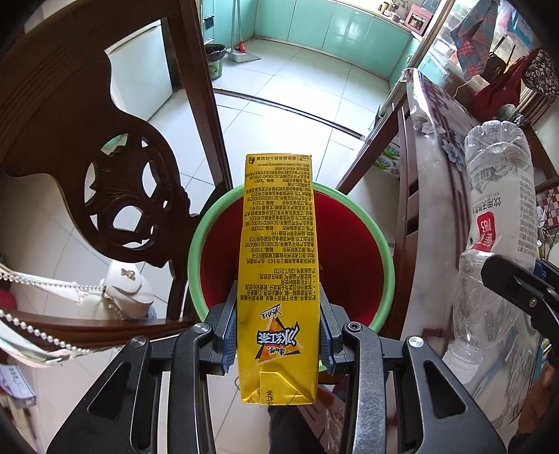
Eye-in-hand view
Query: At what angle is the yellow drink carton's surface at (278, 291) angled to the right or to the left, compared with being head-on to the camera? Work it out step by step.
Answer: Normal (right, down, forward): x=-0.01, y=-0.28, z=-0.96
Result: 1° to the left
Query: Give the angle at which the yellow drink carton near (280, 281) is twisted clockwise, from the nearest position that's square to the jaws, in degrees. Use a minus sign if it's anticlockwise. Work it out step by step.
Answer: Ends: upper (281, 153); lower (277, 406)
Axis, lower to upper (right, down, forward): x=0.01, y=-0.96, z=0.28
Fingers: x=-0.03, y=-0.25, z=0.97
Result: 1
